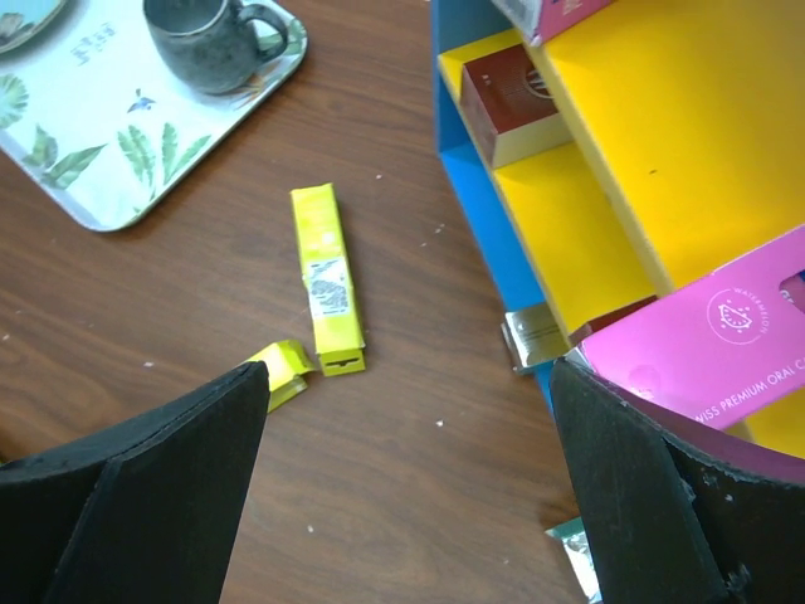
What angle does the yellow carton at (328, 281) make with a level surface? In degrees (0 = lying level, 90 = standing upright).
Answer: 1°
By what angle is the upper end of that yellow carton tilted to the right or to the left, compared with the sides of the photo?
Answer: 10° left
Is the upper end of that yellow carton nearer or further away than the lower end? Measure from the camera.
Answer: further away
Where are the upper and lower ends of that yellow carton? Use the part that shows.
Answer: (311, 186) and (345, 373)
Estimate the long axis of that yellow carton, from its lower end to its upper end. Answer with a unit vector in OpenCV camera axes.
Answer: [-0.21, -0.94, 0.28]
